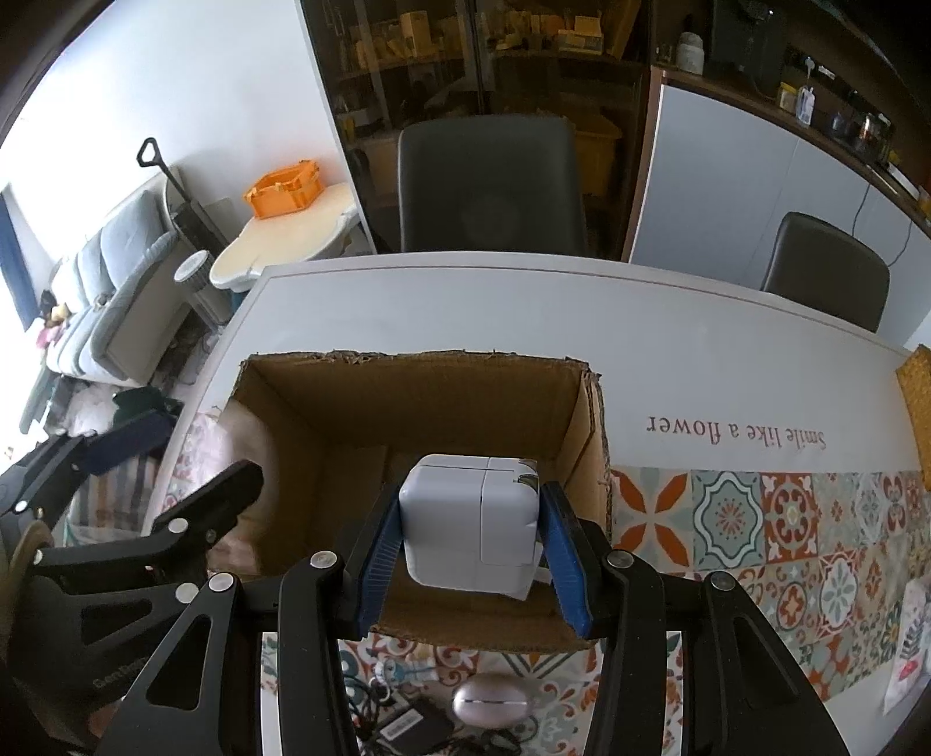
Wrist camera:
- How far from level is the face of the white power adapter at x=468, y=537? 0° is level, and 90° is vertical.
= 34°
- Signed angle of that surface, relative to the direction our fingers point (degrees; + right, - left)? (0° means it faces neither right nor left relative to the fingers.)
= -9
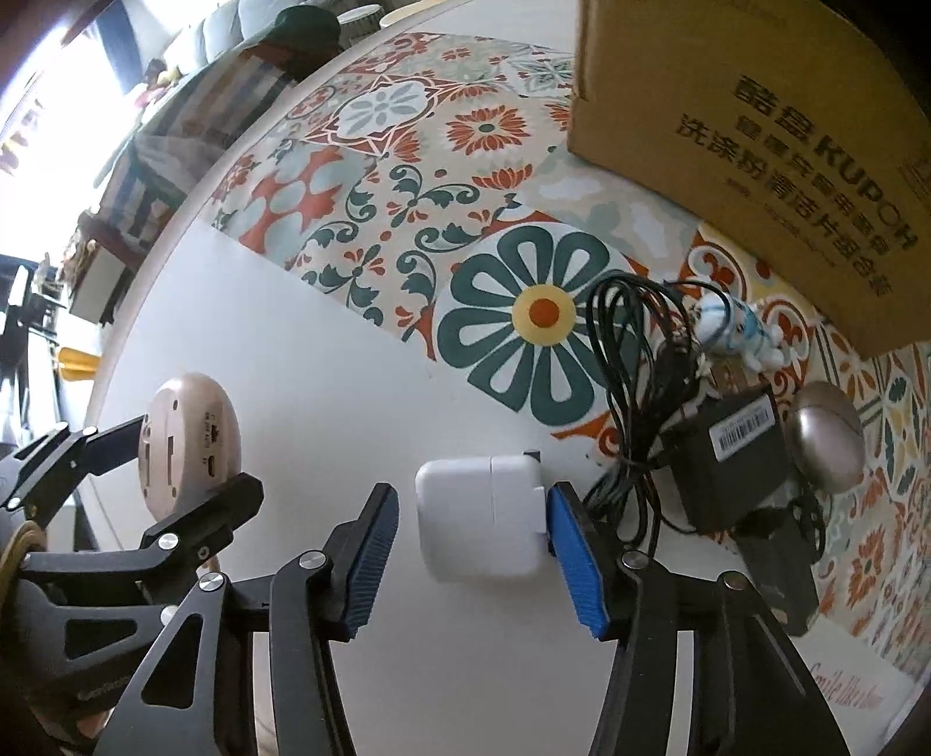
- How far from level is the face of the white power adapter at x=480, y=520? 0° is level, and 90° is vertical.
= 1°
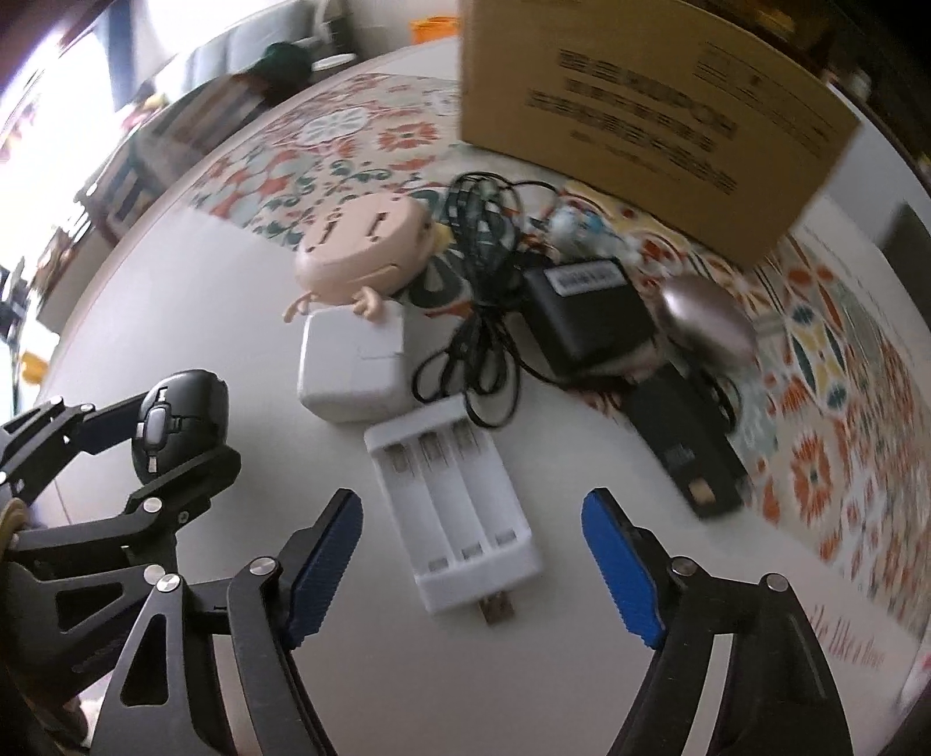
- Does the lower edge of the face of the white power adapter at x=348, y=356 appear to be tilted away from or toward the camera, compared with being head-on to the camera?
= Toward
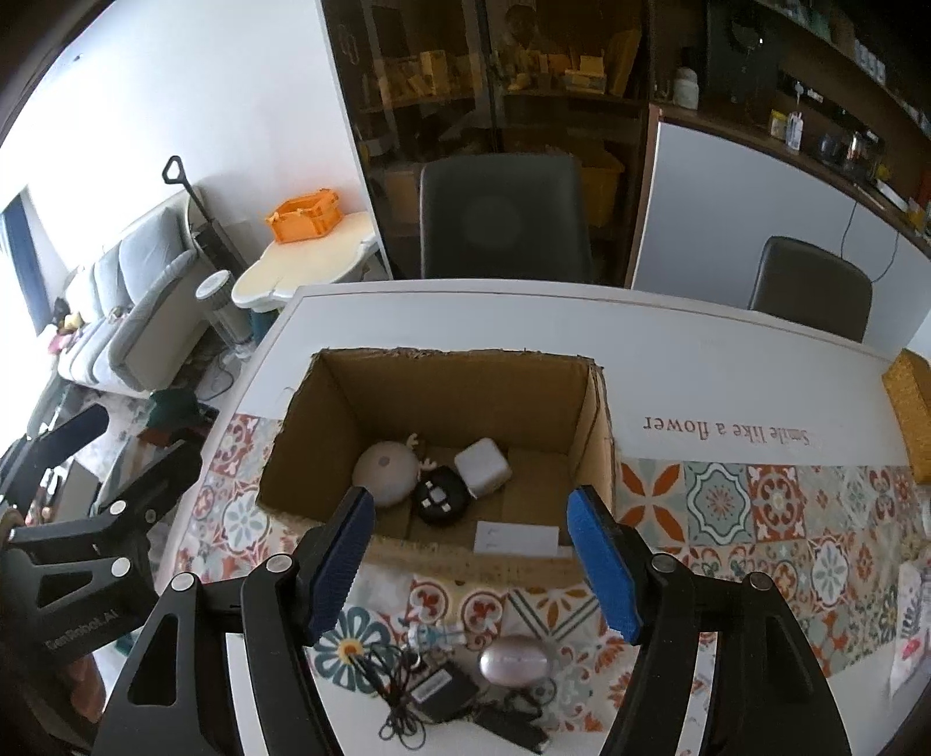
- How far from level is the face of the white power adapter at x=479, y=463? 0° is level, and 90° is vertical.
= 9°
